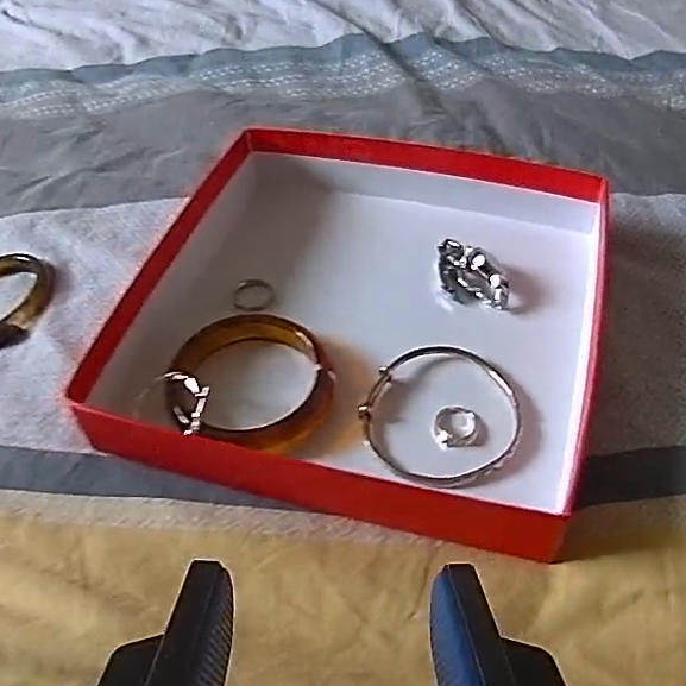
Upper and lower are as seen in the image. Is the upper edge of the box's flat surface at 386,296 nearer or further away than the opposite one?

further away

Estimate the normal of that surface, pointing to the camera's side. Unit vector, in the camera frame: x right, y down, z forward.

x=-0.06, y=-0.67, z=-0.74

